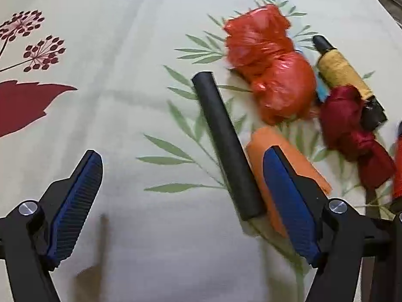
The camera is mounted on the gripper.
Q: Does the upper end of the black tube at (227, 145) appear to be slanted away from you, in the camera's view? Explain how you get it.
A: Ends: upper (199, 72); lower (253, 218)
Axis, lower to upper (right, down, forward): x=-0.28, y=-0.88, z=0.39
Result: yes
